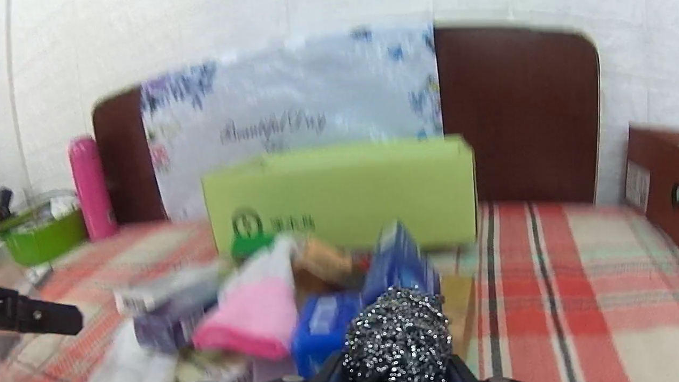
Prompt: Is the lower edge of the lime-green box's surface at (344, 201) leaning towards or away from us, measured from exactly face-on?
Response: Away

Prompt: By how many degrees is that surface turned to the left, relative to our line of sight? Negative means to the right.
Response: 12

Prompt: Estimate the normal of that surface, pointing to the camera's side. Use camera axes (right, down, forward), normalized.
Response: (-0.20, 0.25, -0.95)

